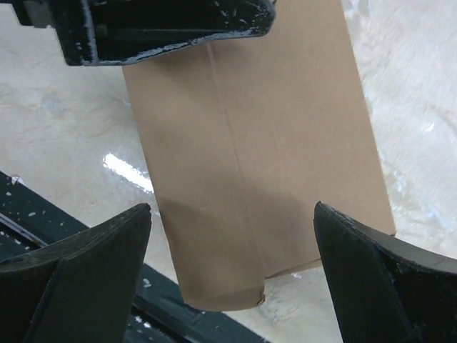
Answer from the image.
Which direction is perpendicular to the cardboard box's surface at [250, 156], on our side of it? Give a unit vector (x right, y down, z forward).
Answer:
(0.07, -0.06, -1.00)
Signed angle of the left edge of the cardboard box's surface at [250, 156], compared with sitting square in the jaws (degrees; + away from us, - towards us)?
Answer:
-6
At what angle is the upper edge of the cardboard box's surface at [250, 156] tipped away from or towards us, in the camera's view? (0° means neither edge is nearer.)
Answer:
6° away from us
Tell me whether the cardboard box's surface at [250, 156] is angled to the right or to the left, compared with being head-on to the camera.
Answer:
to the right
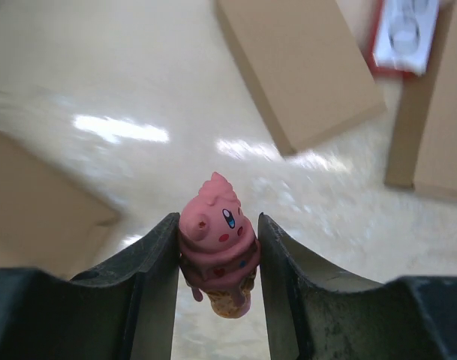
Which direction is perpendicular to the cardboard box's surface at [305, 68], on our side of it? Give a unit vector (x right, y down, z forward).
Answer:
(-0.07, -0.01, -1.00)
